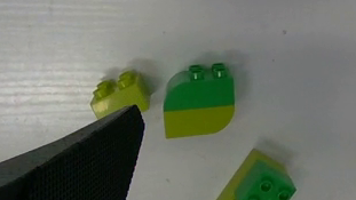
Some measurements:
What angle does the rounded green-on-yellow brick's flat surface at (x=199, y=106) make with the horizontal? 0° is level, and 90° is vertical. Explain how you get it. Normal (right, down, forward): [0.01, 0.28, -0.96]
Up: [0.01, 0.31, -0.95]
Result: 1 deg
